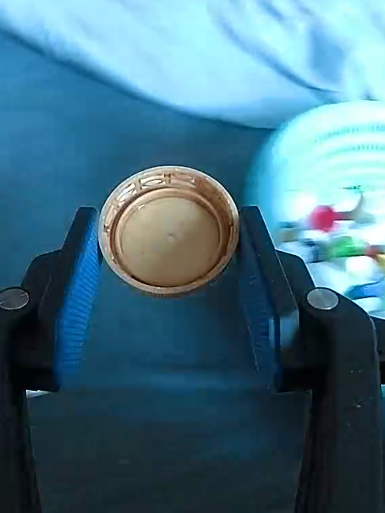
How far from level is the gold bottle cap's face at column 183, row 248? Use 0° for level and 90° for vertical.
21°

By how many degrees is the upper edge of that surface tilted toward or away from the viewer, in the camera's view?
Away by 15°

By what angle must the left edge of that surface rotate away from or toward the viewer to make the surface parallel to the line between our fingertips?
Turn it away from the viewer by 1°

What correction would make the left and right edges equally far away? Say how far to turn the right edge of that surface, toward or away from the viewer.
Turn it toward the viewer by 5°

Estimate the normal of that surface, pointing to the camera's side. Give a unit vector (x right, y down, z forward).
(0.10, -0.24, -0.97)

